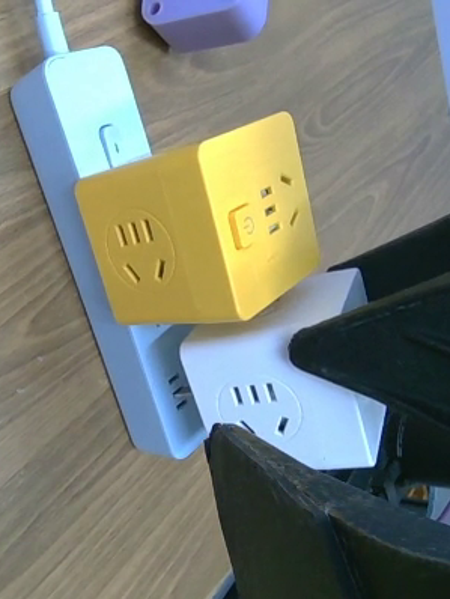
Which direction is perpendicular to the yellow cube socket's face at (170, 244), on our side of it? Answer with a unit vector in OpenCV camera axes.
x=-0.52, y=0.35, z=-0.78
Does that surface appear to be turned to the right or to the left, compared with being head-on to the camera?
Left.
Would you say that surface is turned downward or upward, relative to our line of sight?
Down.
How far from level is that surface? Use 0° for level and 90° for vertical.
89°.
